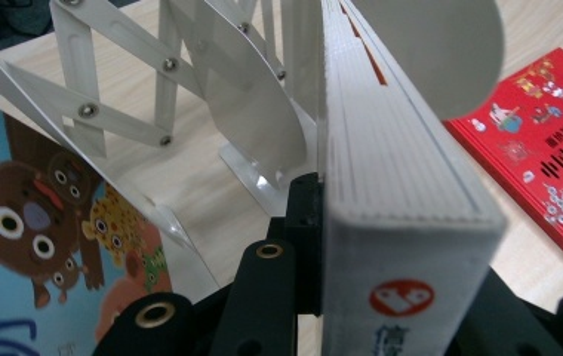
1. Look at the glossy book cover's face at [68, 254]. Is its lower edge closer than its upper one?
Yep
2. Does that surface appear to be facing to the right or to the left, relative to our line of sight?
Right
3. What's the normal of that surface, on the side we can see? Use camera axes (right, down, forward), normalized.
[0.93, -0.38, -0.02]
